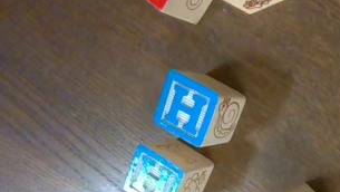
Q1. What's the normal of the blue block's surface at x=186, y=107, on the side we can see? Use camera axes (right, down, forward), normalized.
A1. (-0.61, -0.01, -0.80)

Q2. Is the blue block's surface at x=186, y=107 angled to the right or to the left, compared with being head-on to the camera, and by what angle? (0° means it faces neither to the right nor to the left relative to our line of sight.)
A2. to the left by 35°

